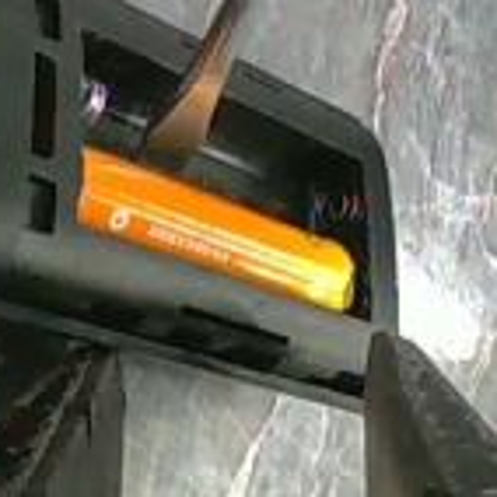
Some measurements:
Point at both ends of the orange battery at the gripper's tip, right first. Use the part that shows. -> [357, 287] and [74, 180]
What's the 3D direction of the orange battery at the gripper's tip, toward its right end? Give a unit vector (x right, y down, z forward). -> [0.69, 0.26, 0.68]
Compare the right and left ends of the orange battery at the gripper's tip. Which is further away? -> Right
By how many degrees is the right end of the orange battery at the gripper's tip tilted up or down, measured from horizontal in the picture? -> 21° down
